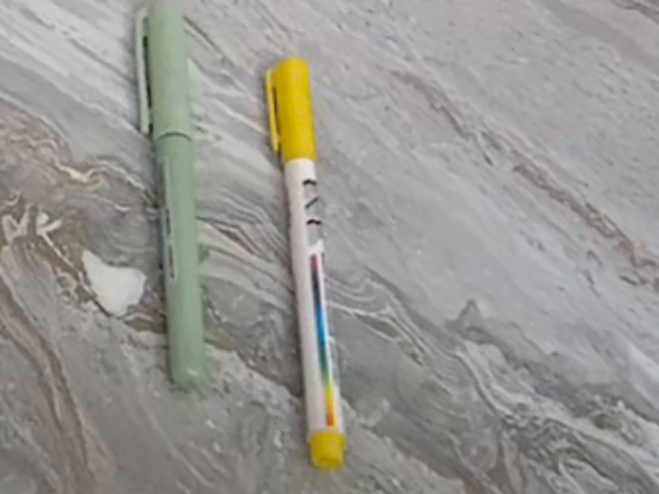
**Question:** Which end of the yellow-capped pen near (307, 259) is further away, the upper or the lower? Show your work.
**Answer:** Ends: upper (286, 60); lower (328, 469)
Axis, lower to upper (right, down, forward): [-0.08, -0.83, 0.55]
Result: Upper

